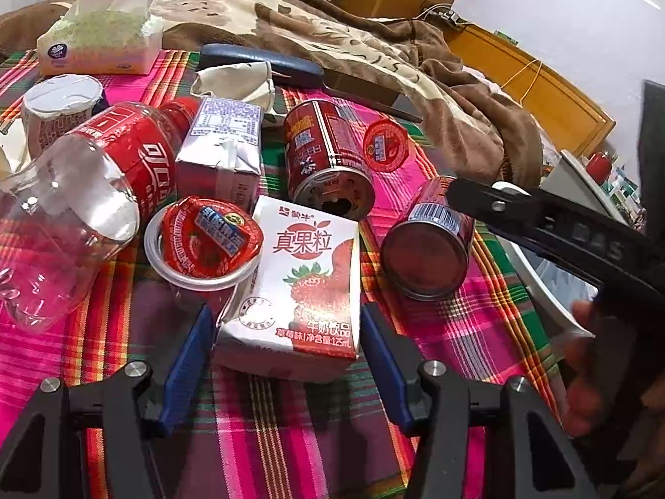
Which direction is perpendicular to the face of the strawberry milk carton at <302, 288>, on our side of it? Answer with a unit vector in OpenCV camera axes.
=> (0.30, -0.58, -0.76)
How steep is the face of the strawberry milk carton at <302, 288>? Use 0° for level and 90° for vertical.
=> 5°
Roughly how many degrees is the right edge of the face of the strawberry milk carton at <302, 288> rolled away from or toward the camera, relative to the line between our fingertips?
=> 10° away from the camera
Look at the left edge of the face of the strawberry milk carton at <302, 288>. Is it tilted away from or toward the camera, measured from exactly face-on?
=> Toward the camera
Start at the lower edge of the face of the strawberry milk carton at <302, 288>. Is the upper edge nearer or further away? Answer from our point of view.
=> Further away
